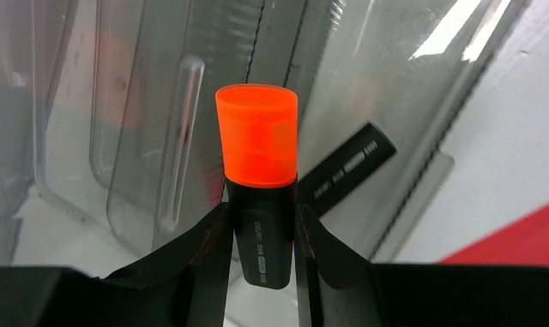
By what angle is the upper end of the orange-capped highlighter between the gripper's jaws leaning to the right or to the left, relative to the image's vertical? left by 2°
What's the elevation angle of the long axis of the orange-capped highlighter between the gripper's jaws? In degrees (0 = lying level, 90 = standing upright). 18°
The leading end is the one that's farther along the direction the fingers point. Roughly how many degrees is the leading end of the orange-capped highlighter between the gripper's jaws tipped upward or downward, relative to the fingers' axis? up by 74°
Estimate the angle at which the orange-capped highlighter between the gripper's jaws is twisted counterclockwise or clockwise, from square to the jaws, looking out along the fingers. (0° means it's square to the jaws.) 0°
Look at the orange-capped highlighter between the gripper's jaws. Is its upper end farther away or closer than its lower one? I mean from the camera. closer
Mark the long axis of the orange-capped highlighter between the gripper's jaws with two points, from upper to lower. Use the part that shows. (258,83) and (266,289)
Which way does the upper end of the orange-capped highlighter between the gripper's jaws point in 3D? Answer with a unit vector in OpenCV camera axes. x=-0.01, y=-0.84, z=-0.54
